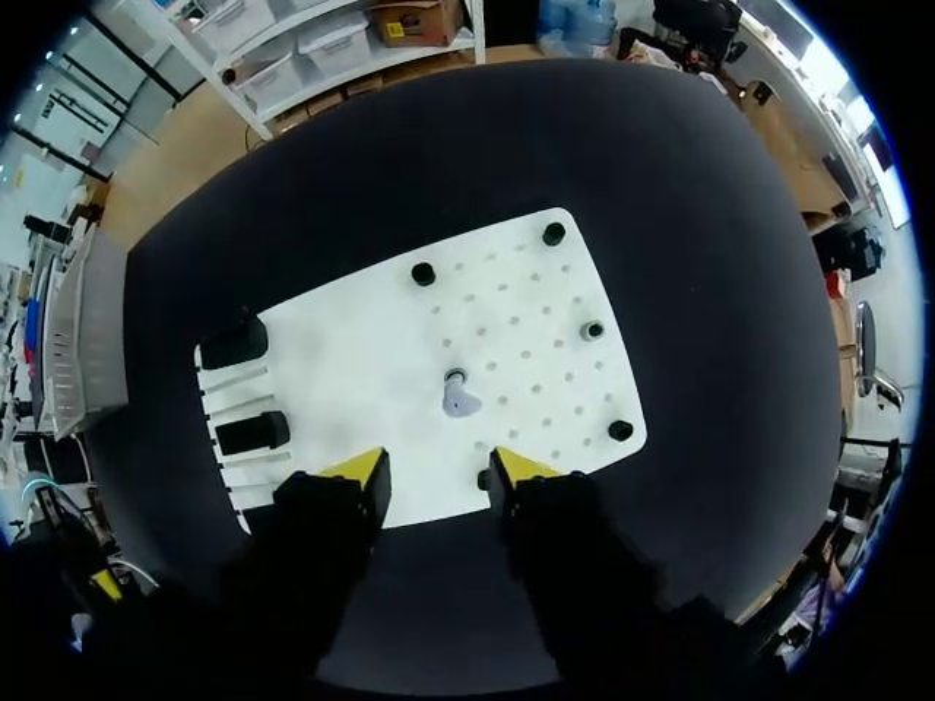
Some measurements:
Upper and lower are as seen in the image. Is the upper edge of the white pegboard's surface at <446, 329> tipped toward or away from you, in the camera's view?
away
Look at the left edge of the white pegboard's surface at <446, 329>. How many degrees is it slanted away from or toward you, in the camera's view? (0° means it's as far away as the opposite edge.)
6° away
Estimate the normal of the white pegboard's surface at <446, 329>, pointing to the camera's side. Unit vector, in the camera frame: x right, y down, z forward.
[-0.04, -0.07, -1.00]
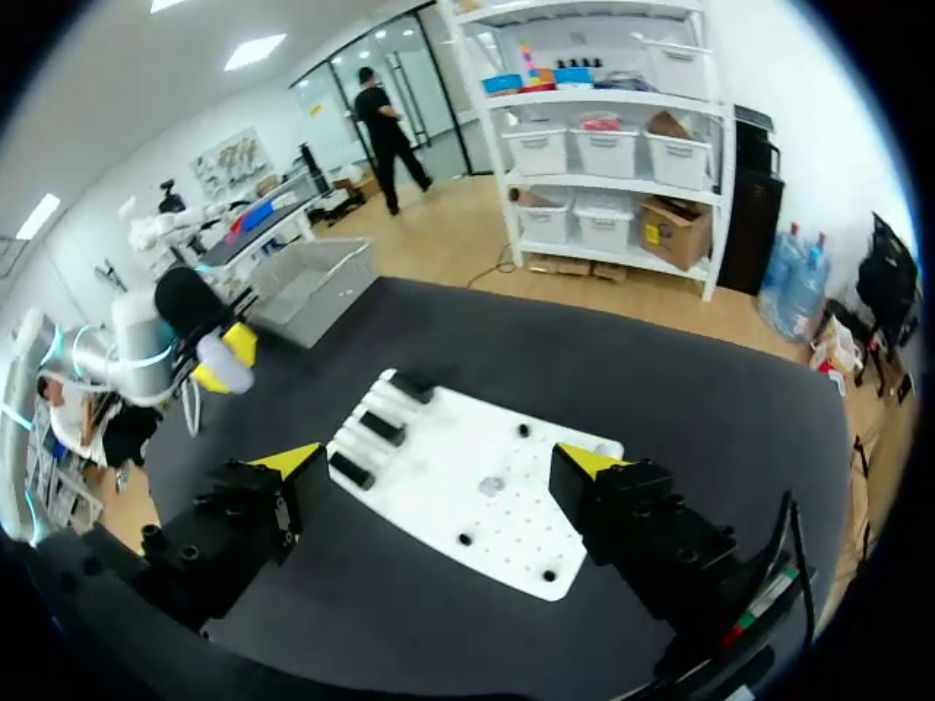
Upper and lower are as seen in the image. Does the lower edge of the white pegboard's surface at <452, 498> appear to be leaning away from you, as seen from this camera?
no
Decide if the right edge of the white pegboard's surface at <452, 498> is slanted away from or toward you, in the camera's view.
toward
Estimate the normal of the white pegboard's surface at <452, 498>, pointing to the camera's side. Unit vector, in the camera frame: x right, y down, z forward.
[-0.22, -0.66, -0.72]
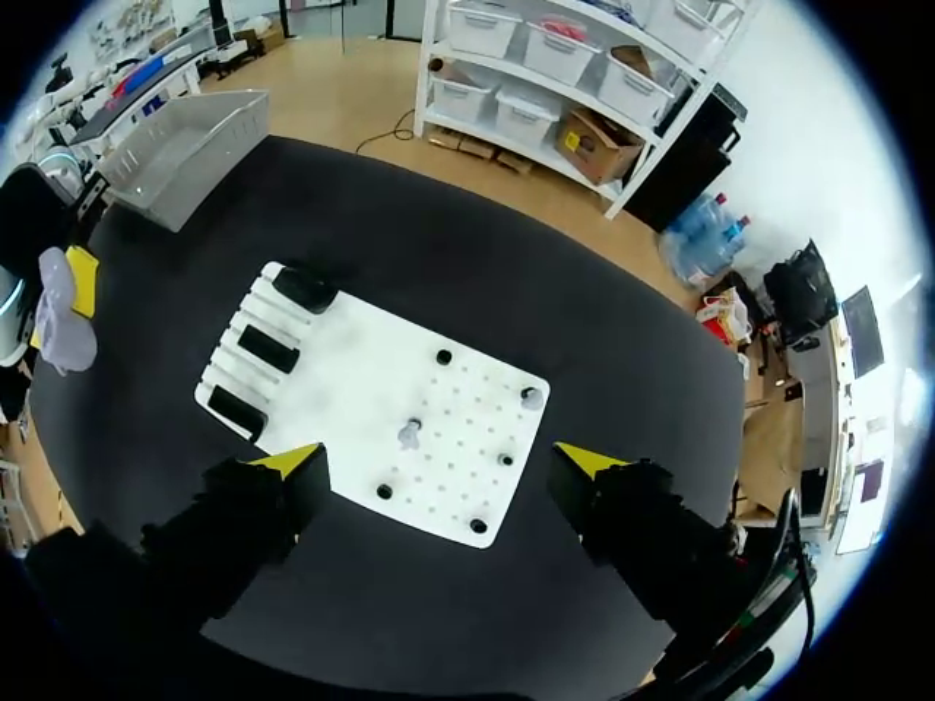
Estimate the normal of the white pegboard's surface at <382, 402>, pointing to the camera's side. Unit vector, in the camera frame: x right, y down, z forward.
[0.20, -0.29, -0.94]
